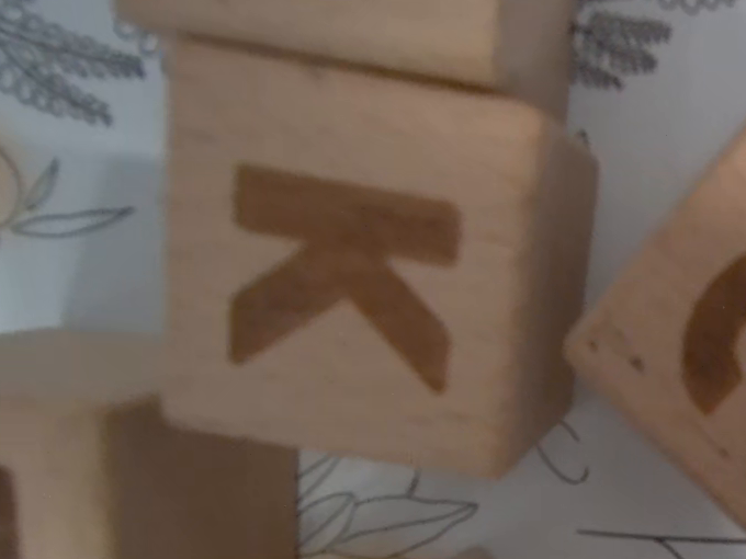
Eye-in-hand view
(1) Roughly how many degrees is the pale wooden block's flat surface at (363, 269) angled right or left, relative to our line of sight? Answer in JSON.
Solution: {"direction": "left", "degrees": 25}
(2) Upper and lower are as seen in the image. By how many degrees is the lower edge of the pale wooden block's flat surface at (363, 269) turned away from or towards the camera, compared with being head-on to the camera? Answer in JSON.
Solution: {"direction": "away", "degrees": 2}
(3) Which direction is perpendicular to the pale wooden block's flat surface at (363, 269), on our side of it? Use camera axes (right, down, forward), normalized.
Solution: x=-0.41, y=0.04, z=-0.91
